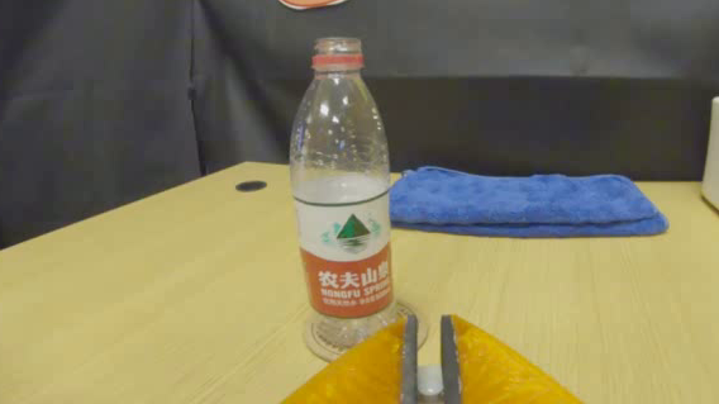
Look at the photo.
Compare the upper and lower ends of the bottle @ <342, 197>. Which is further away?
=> The lower end
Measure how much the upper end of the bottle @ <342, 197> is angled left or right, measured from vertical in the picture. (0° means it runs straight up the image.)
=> Left by 3°
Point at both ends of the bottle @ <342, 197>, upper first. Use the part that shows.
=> <339, 38> and <355, 355>
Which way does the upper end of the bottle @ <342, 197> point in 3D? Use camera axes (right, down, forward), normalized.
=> (-0.03, -0.96, -0.27)
